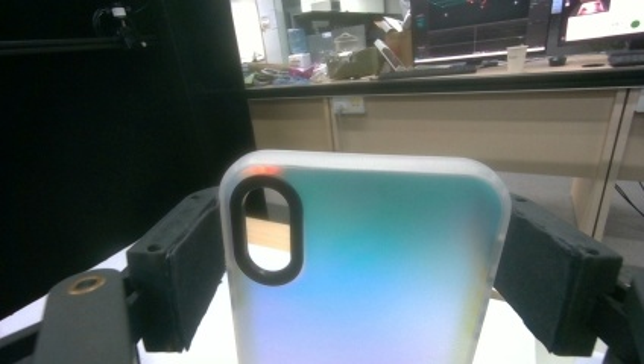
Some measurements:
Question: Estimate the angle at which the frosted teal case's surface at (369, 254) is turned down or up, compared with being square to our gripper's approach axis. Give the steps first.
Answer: Normal (right, down, forward): [-0.06, 0.33, -0.94]
Fingers: [0.00, -0.31, 0.95]
Result: Down by 1 degree

